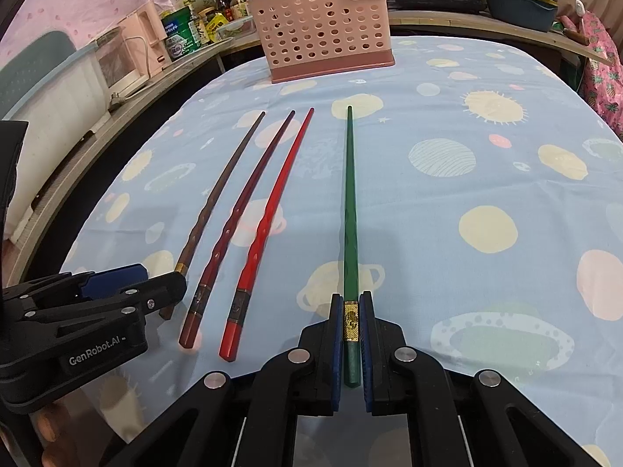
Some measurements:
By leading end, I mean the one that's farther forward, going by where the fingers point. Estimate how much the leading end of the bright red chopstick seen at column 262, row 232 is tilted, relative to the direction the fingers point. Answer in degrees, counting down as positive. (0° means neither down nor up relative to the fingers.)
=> -39
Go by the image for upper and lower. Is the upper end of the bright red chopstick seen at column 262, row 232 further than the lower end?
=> yep
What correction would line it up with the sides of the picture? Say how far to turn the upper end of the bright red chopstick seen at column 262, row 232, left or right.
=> turn it left by 19 degrees
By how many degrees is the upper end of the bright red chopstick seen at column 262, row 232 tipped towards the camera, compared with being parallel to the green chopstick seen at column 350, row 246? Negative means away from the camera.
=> 5
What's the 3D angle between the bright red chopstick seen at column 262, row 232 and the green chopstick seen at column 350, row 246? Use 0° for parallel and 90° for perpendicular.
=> 7 degrees
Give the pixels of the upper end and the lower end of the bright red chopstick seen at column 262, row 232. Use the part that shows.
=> column 313, row 108 and column 226, row 360
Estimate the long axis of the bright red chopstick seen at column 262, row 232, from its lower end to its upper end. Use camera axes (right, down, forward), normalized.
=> [0.18, -0.80, 0.57]
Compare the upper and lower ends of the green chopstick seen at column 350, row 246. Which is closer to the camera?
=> the lower end
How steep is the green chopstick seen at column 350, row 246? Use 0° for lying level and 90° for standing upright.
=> 2 degrees
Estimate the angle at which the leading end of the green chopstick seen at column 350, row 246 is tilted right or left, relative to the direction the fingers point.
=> left by 1 degree
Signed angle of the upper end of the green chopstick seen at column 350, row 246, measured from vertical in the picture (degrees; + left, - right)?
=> 1
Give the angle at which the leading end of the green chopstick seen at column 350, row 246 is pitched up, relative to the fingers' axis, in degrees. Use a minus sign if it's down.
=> 36
